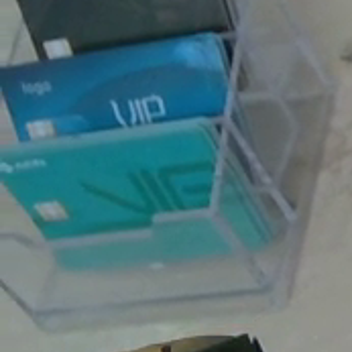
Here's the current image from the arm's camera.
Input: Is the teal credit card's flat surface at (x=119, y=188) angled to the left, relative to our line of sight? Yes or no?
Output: Yes.
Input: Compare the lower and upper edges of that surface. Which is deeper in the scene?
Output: Lower.
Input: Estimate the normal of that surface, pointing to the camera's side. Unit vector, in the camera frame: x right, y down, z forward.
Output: (-0.49, 0.55, -0.67)
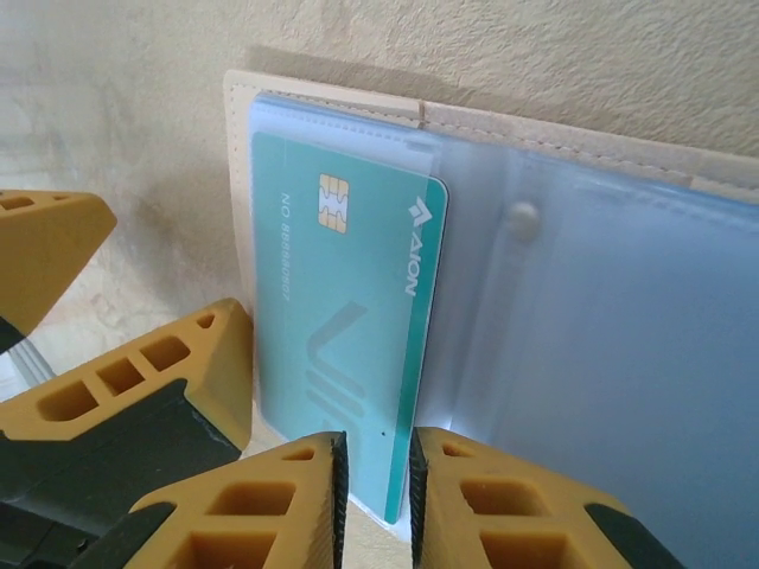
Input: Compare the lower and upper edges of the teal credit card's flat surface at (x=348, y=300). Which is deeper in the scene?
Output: Lower.
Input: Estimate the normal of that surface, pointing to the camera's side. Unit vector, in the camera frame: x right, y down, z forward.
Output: (-0.62, 0.27, -0.74)
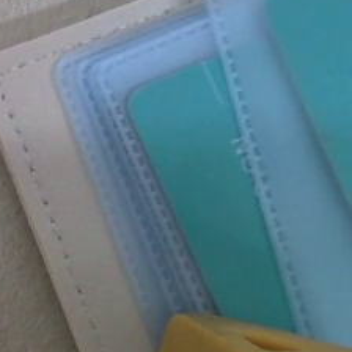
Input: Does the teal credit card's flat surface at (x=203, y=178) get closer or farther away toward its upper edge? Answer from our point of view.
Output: Closer.
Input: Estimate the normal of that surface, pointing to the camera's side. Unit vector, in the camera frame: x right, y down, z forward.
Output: (0.09, 0.18, -0.98)
